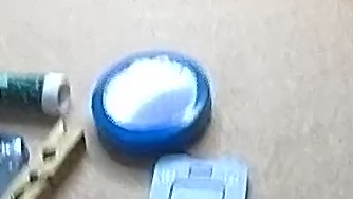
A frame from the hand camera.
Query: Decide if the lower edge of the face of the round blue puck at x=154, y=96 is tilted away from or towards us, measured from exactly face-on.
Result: towards
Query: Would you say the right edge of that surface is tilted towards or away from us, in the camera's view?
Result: towards
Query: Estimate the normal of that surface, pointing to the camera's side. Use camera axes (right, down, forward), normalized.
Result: [-0.12, -0.65, -0.75]
